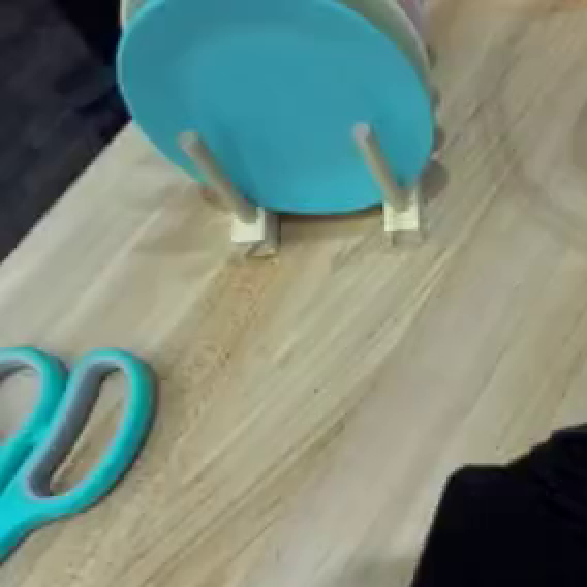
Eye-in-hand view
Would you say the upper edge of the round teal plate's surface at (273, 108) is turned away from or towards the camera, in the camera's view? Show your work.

Normal (right, down, forward): (-0.10, 0.80, -0.60)
Result: towards the camera

